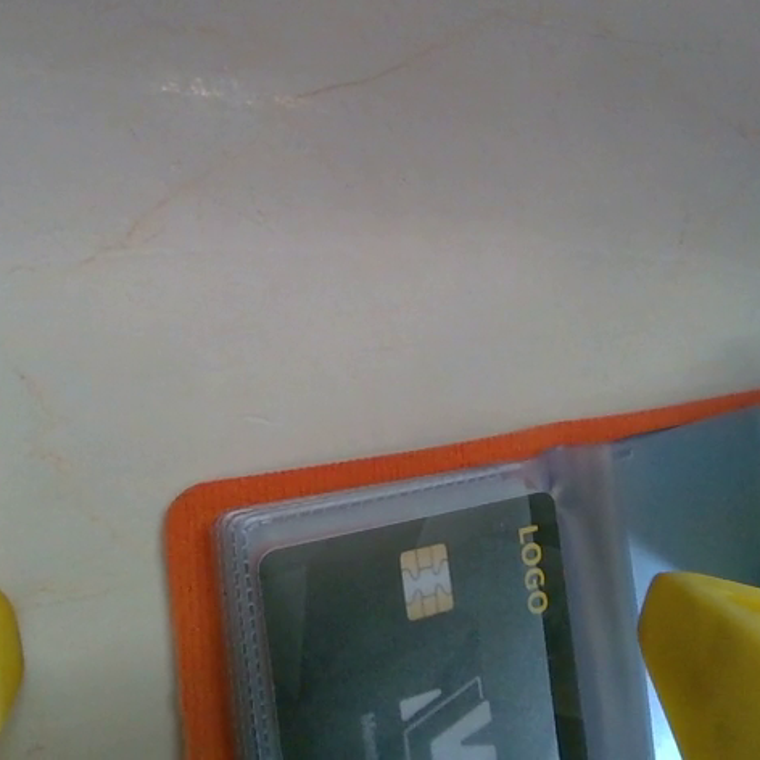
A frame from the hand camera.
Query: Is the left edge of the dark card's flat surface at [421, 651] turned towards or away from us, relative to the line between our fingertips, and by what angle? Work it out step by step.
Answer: Normal (right, down, forward): (0.41, -0.05, -0.91)
Line between the fingertips: (1.00, -0.02, 0.09)
Result: 19° towards
